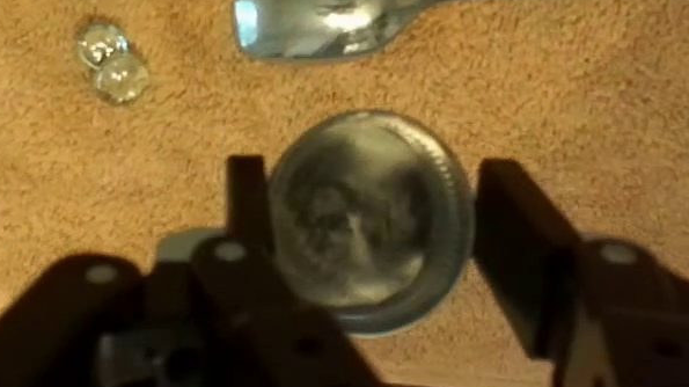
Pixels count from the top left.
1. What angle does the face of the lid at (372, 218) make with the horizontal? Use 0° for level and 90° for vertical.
20 degrees.
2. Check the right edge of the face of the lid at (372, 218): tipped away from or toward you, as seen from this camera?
Away.
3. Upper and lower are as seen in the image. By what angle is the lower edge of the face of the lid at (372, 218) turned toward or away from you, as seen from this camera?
Away by 2 degrees.
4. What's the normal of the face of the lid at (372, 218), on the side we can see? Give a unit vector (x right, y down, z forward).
x=0.19, y=0.01, z=-0.98
